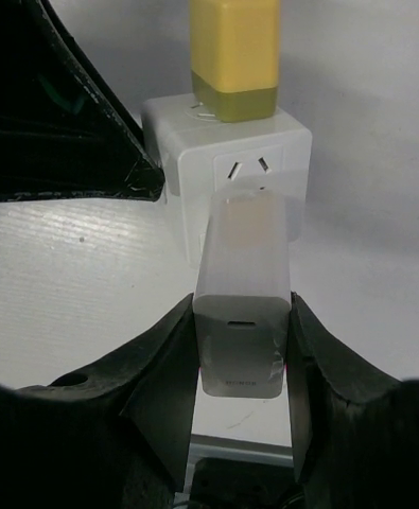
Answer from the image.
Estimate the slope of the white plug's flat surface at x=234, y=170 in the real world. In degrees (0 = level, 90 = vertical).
27°.

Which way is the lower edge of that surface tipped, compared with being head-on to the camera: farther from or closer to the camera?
Farther from the camera.

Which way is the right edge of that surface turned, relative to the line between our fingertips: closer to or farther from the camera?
Farther from the camera.

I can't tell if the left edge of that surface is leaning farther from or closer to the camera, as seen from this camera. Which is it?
Closer to the camera.

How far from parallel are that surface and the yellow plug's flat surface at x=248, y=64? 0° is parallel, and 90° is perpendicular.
8°.

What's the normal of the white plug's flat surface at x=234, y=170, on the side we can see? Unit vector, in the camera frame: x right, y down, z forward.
[0.29, 0.54, -0.79]

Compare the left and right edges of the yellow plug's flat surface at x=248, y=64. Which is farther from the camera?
The right edge.

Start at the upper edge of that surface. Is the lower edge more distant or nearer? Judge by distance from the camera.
More distant.

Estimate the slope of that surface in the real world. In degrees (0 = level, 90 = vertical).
30°.

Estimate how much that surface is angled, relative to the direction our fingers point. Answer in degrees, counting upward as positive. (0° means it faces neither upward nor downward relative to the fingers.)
8

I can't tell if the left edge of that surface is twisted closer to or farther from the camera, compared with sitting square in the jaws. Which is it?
Closer to the camera.

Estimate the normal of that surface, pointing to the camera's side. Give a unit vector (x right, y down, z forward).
[0.23, 0.64, -0.74]

